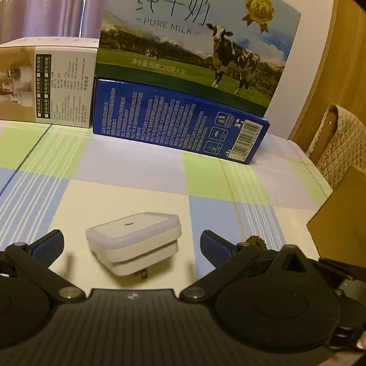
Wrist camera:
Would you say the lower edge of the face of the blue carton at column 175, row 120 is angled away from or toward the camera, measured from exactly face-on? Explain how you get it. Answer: Normal (right, down, forward): (0.11, 0.66, -0.74)
Result: Away from the camera.
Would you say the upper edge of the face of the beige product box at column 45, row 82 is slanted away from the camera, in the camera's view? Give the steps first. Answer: Normal (right, down, forward): (0.17, 0.68, -0.71)
Result: No.
